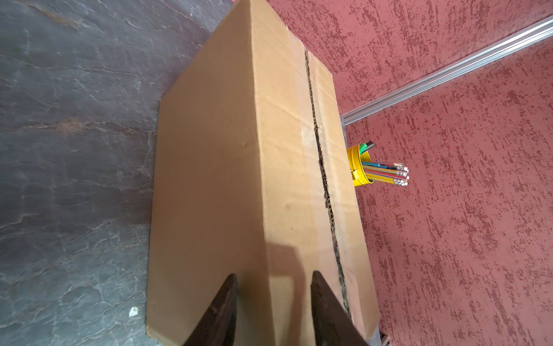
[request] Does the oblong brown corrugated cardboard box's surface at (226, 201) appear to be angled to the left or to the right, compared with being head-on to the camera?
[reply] Left.
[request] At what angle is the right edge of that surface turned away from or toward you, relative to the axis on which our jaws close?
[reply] Toward by 42 degrees.
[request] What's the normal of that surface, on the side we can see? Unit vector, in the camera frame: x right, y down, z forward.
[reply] [-0.66, -0.12, -0.74]
